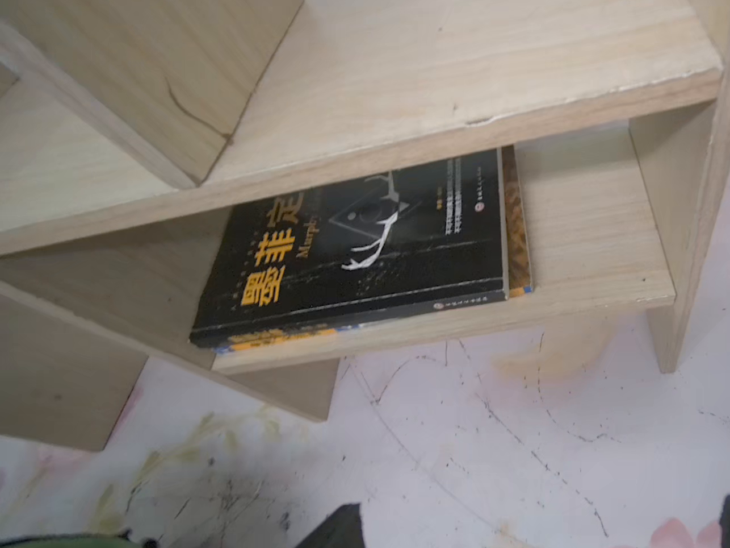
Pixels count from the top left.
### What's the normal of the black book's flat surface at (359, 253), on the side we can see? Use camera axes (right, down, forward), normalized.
[-0.50, -0.50, -0.71]

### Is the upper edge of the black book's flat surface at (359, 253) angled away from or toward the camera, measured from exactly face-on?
Away.

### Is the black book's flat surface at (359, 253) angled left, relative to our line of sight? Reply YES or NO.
YES

